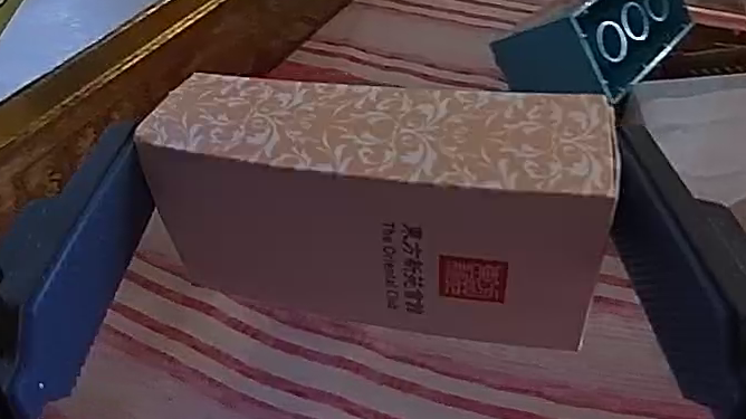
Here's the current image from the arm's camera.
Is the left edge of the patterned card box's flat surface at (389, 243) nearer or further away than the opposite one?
further away

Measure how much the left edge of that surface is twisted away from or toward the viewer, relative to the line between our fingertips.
away by 14 degrees

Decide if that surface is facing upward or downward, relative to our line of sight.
down

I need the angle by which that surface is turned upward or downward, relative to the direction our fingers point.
down by 8 degrees

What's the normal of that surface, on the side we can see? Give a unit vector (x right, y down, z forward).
(-0.24, 0.68, -0.70)

